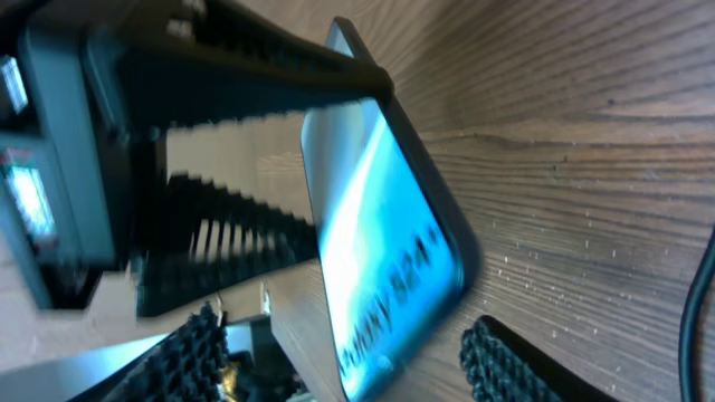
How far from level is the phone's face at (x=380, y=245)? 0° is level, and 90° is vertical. 11 degrees
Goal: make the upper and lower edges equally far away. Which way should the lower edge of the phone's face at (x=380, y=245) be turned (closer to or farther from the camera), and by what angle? turn it farther from the camera by 3 degrees
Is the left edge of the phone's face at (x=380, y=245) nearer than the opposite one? nope
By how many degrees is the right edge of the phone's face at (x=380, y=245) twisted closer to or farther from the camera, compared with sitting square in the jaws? closer to the camera by 66 degrees
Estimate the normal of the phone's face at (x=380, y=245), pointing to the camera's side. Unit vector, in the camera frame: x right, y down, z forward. [-0.91, -0.08, -0.41]
